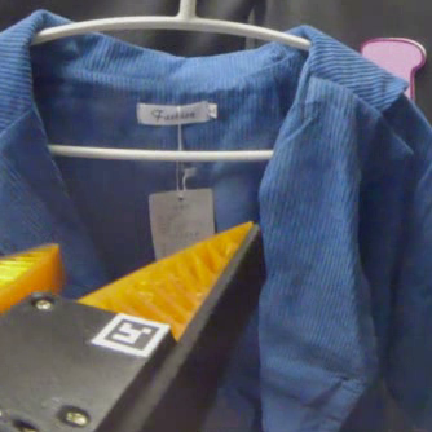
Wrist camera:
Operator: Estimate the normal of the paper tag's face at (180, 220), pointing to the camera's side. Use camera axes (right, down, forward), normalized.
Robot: (0.16, 0.40, -0.90)
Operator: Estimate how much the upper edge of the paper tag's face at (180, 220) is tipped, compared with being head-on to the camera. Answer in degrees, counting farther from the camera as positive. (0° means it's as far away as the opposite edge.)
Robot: -25
